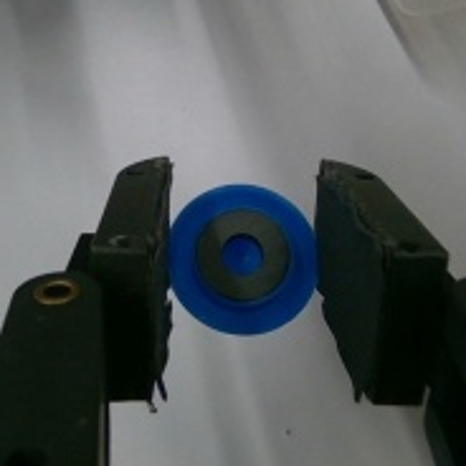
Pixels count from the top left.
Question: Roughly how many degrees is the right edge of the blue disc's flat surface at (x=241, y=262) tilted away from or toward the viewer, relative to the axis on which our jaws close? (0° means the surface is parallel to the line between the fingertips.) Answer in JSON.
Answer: {"direction": "none", "degrees": 0}

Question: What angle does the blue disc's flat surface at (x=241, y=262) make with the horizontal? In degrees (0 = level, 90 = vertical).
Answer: 8°

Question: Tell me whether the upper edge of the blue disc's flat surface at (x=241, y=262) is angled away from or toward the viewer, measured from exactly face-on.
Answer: away

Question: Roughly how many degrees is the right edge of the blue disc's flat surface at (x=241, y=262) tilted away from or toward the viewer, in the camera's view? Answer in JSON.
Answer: {"direction": "away", "degrees": 5}

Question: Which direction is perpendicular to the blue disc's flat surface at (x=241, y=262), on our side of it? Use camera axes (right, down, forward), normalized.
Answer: [0.08, -0.25, -0.97]

